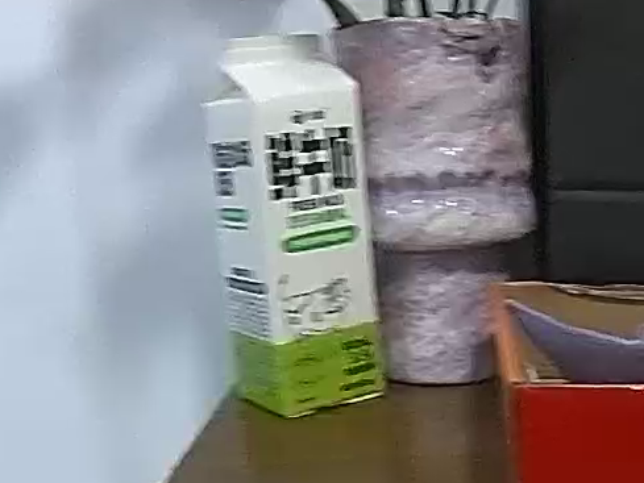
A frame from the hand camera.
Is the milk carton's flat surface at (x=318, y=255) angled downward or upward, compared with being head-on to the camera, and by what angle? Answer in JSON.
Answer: {"direction": "down", "degrees": 5}
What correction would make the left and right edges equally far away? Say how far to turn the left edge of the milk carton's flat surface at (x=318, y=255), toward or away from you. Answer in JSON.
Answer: {"turn": "away", "degrees": 29}
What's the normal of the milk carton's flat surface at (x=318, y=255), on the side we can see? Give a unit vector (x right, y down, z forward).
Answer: (0.48, 0.07, -0.88)
